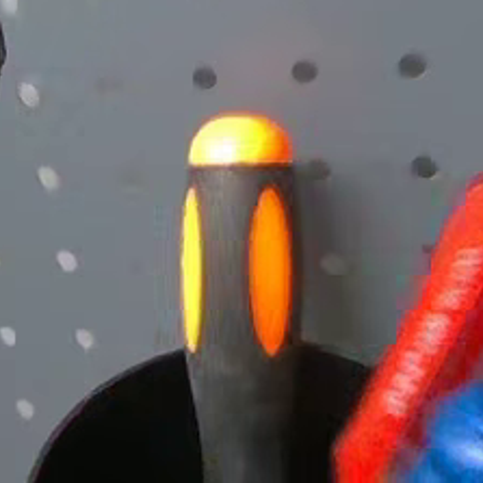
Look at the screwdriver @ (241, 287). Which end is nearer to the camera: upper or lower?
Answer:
upper
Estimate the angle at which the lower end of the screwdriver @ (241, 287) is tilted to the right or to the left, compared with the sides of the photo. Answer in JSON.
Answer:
{"direction": "none", "degrees": 0}
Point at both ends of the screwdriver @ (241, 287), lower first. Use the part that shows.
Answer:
(242, 482) and (241, 115)
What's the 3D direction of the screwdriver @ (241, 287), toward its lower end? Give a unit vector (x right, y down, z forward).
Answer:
x=0.00, y=0.99, z=0.12
